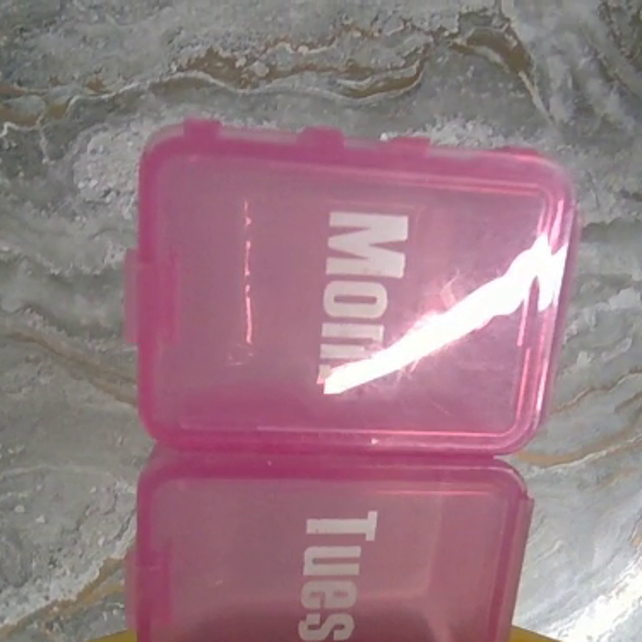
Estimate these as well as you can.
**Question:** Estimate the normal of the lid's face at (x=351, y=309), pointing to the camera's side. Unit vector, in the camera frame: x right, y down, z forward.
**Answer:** x=0.16, y=0.15, z=-0.98

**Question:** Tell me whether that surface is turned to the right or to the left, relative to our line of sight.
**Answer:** right

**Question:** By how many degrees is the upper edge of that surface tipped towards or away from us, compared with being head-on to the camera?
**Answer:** towards by 8 degrees

